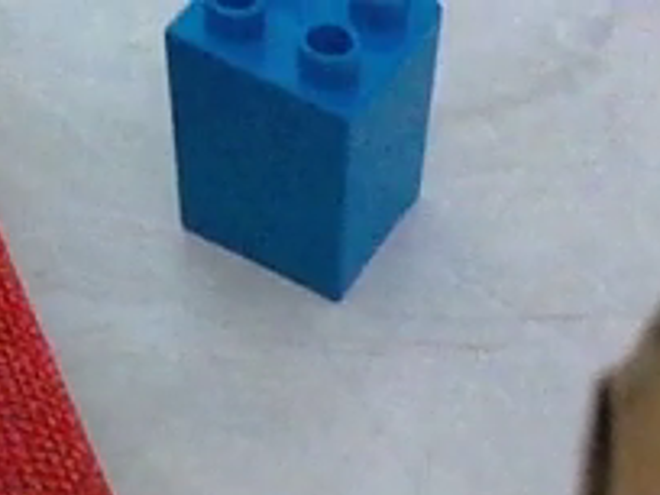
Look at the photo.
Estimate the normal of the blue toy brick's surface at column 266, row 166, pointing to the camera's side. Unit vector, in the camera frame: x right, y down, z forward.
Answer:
x=-0.46, y=0.60, z=-0.65
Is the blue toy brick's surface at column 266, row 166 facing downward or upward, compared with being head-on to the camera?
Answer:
Downward
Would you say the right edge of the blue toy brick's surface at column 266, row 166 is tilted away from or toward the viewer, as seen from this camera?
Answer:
Toward the viewer
